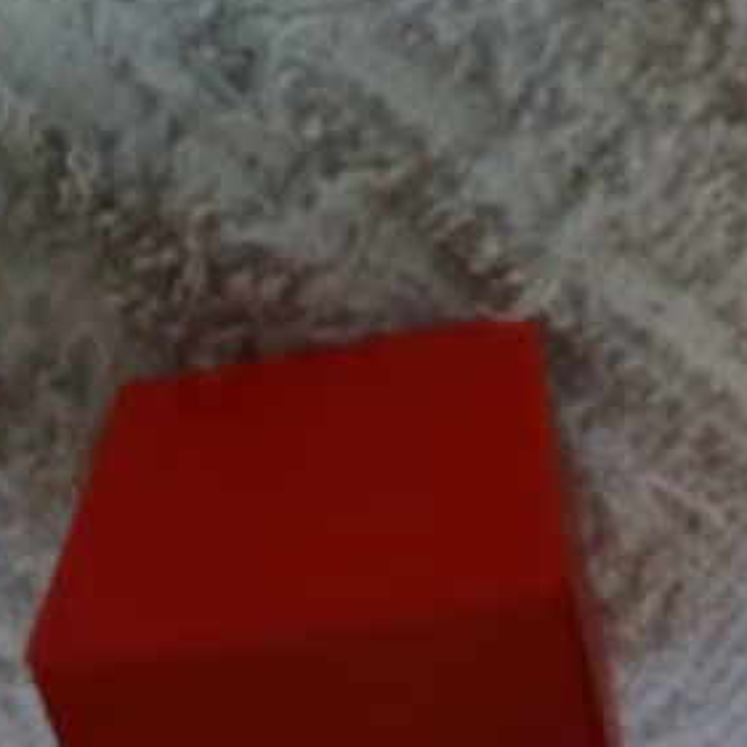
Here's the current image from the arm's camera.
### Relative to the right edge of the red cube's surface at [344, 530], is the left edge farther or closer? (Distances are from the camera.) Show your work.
Normal (right, down, forward): x=-0.16, y=-0.85, z=-0.50
Result: Farther

